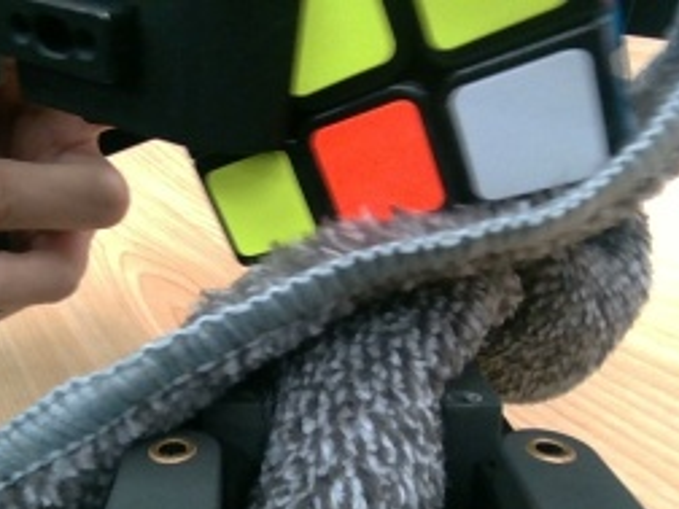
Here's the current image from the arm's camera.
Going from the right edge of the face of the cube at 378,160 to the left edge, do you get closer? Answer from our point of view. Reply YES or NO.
NO
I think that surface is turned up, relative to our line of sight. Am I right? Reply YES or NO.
NO
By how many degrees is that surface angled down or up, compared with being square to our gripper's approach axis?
22 degrees down.
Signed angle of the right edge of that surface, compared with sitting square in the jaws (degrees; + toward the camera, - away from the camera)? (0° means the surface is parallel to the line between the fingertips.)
18
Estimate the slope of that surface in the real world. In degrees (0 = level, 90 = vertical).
88 degrees.
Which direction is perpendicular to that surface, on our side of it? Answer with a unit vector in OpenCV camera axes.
x=-0.23, y=0.51, z=-0.82
